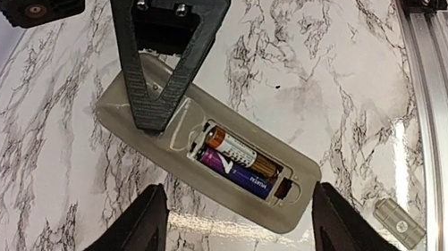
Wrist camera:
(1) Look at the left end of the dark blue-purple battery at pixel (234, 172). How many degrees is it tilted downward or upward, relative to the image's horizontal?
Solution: 31 degrees up
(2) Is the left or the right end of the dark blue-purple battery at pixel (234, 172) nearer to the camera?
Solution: left
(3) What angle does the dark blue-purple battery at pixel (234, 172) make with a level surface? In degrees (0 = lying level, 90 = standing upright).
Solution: 32 degrees
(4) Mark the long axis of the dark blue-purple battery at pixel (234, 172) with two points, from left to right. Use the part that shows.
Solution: (199, 151) and (269, 193)
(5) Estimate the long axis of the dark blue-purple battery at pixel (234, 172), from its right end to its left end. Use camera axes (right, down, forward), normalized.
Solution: x=-0.83, y=-0.55, z=-0.12
